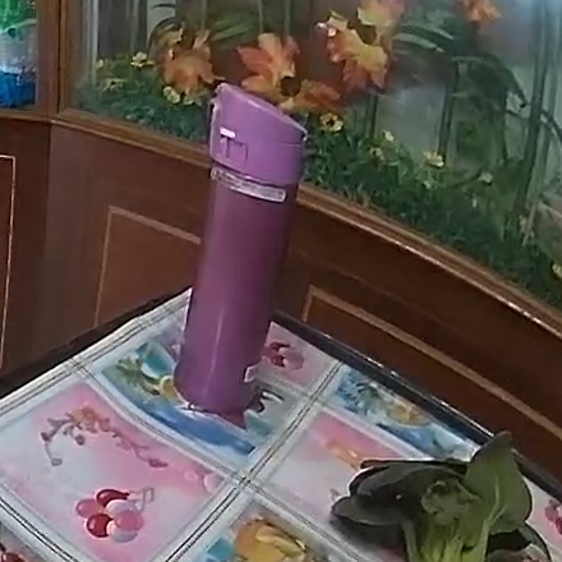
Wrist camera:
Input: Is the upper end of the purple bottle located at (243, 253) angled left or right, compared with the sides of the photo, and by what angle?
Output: Right by 10 degrees
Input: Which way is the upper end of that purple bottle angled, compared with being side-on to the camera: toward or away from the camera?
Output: Toward the camera
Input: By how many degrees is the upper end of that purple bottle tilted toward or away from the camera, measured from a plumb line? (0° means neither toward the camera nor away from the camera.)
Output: Toward the camera by 1 degree
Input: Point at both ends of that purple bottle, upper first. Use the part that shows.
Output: (265, 94) and (207, 411)
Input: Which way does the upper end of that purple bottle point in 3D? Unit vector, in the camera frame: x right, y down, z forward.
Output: x=0.26, y=-0.90, z=-0.34
